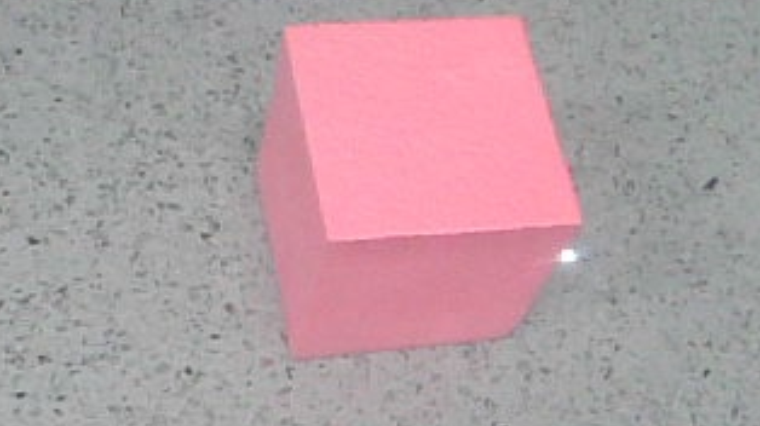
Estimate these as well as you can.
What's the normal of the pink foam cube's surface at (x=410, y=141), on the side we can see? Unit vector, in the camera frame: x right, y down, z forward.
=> (0.19, -0.53, -0.83)
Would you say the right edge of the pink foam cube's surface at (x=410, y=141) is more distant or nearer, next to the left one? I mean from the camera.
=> more distant
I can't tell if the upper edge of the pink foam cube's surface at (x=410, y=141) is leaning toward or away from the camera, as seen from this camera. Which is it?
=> away
